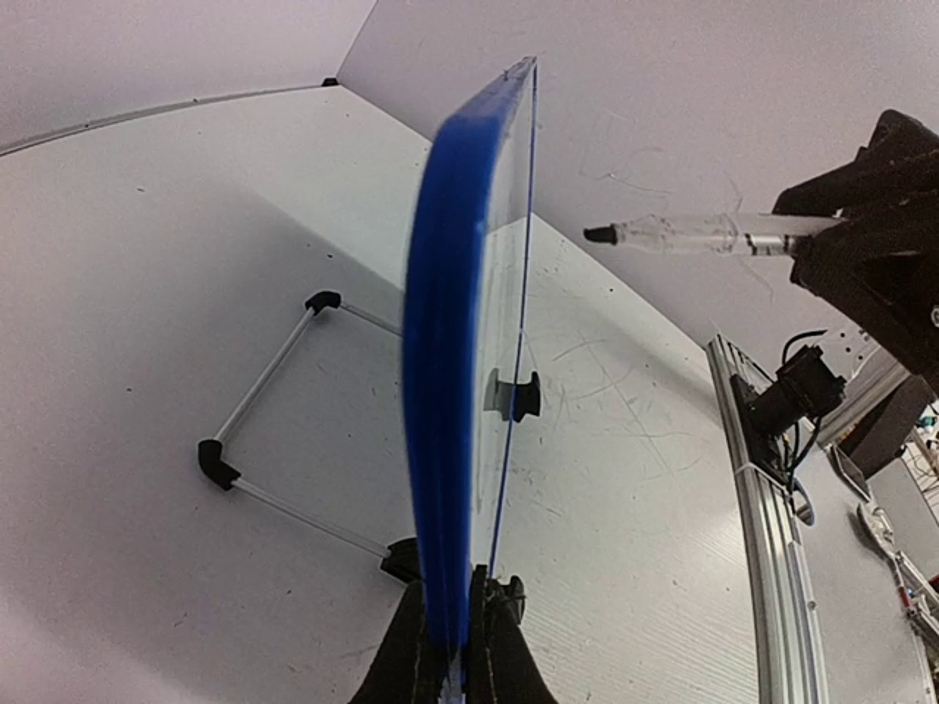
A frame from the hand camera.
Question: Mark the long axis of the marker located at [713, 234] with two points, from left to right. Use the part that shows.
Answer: [584, 239] and [843, 233]

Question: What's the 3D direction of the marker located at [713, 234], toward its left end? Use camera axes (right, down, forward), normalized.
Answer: [-0.99, 0.11, -0.11]

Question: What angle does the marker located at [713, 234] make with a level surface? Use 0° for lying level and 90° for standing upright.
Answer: 31 deg

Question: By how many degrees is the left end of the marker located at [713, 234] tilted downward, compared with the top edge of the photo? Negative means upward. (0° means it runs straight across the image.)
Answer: 1

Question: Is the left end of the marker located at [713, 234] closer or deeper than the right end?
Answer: closer

